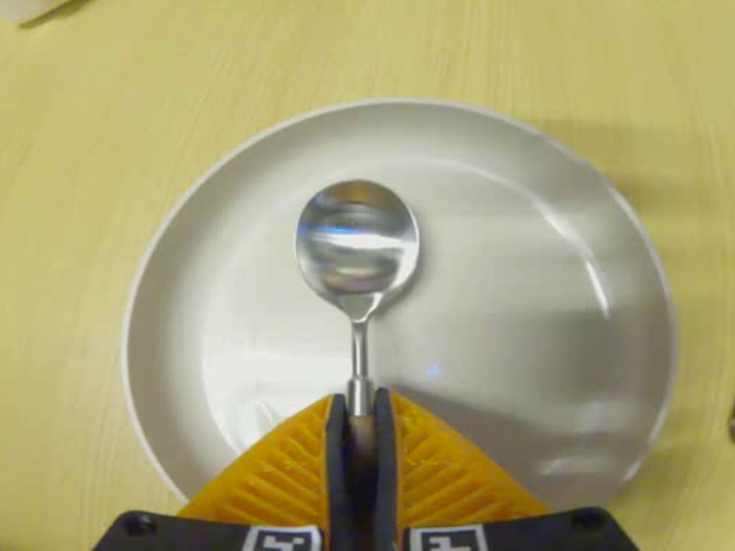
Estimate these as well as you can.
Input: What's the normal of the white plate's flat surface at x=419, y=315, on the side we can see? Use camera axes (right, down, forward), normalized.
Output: x=-0.06, y=-0.22, z=-0.97
